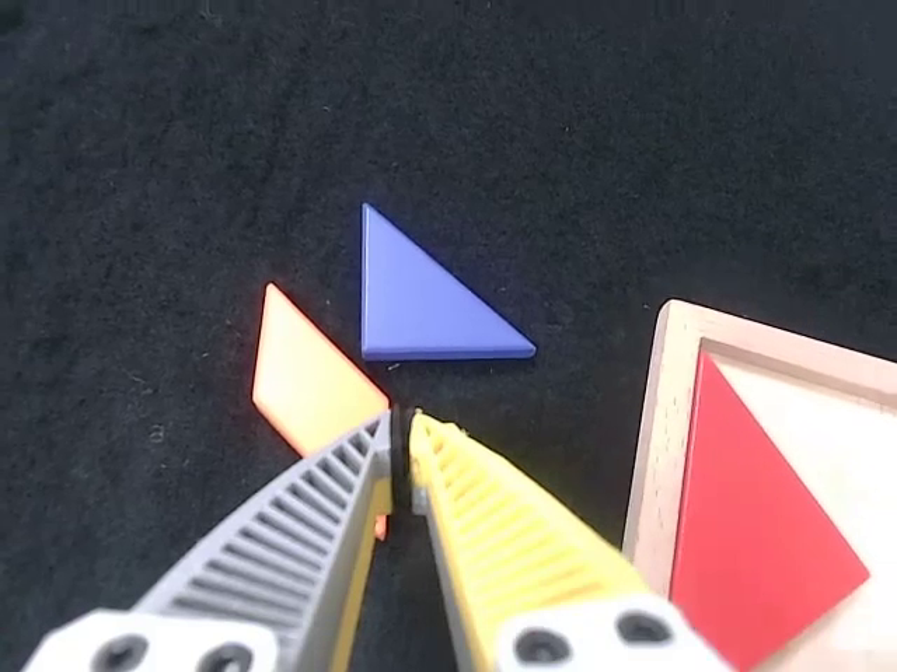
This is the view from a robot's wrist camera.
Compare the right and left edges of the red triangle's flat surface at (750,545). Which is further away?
Right

